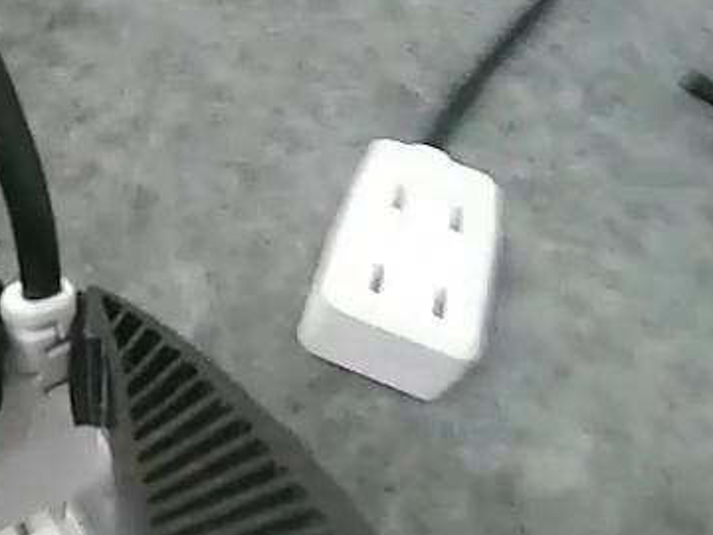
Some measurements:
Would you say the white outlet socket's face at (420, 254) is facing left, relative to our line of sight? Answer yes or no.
No.
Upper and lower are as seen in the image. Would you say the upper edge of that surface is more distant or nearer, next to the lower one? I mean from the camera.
More distant.
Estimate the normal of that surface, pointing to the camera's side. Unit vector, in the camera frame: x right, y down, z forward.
x=0.28, y=-0.54, z=-0.80
